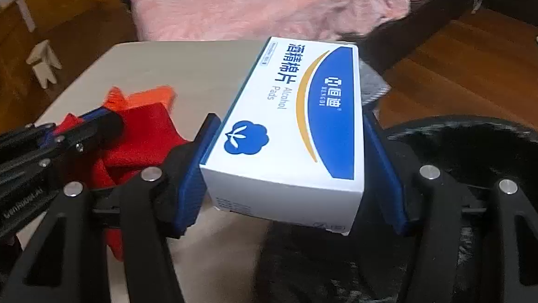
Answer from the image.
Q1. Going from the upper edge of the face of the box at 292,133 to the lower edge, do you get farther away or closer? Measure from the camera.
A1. Closer.

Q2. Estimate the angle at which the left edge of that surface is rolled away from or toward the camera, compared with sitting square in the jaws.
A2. 1 degree toward.

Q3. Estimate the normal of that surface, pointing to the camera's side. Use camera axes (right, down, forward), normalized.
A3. [-0.02, -0.62, -0.79]

